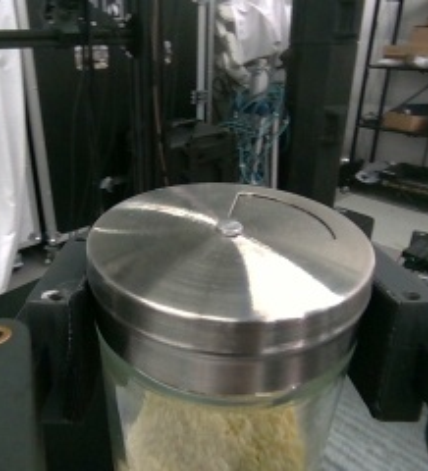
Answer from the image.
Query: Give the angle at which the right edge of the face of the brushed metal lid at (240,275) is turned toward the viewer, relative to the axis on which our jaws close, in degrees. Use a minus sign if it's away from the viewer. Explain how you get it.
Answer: Normal (right, down, forward): [0.06, -0.86, -0.51]
Line between the fingertips: [1.00, 0.01, 0.10]
Result: 0
